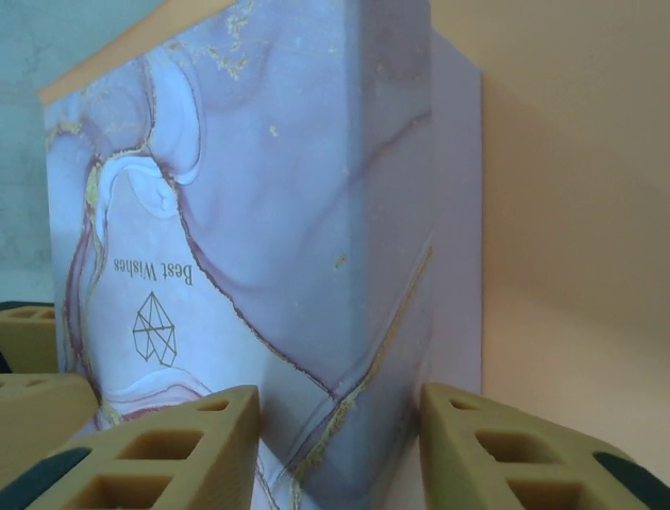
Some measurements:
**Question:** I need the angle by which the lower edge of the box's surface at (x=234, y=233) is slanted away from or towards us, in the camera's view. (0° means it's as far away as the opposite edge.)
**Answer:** Away by 3°.

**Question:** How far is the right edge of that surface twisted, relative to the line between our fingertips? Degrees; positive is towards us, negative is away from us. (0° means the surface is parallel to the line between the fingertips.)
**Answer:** 38

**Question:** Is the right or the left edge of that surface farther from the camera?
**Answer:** Left.

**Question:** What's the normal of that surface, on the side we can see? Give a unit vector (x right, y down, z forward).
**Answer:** (-0.63, 0.07, -0.78)

